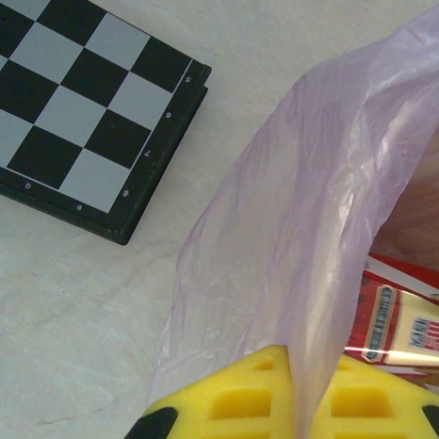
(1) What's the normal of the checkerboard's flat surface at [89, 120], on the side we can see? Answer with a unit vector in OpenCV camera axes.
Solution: [0.11, -0.15, -0.98]
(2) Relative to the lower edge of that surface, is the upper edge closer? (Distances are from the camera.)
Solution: no
